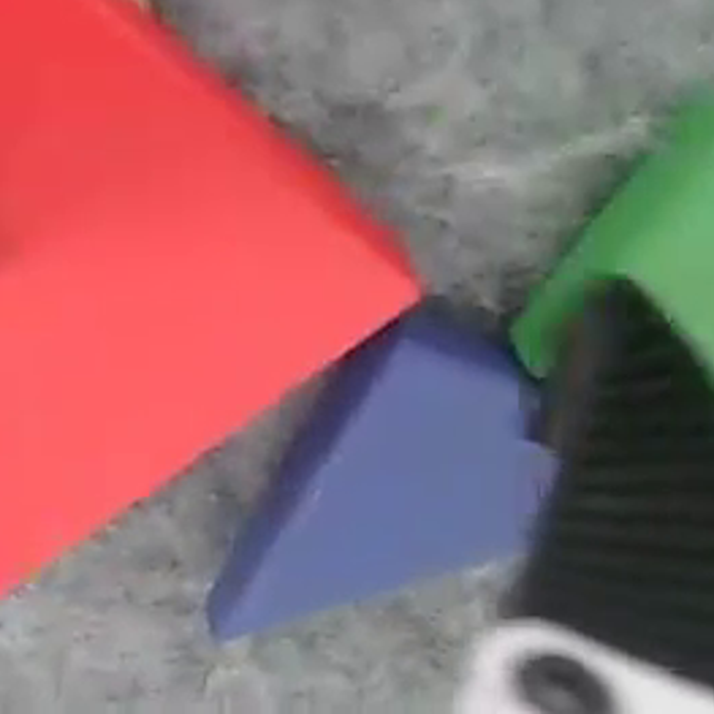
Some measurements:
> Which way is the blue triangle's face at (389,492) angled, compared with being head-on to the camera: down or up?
down
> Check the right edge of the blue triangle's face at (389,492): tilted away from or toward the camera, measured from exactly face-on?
away
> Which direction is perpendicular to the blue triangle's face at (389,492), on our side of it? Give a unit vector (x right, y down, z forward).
x=0.18, y=0.57, z=-0.80
